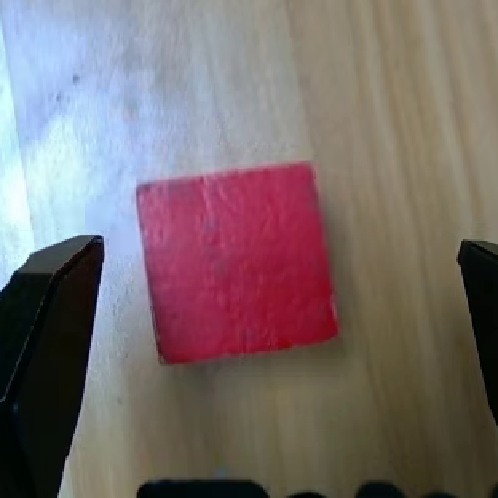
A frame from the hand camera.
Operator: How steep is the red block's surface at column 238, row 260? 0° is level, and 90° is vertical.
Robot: 2 deg
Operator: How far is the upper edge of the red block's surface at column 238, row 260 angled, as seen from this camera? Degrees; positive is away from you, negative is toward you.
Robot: 1
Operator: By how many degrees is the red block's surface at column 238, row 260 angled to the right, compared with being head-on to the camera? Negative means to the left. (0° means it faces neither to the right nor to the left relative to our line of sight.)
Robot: 1
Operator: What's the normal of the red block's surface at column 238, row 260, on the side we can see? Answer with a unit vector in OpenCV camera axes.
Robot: (0.04, -0.03, -1.00)
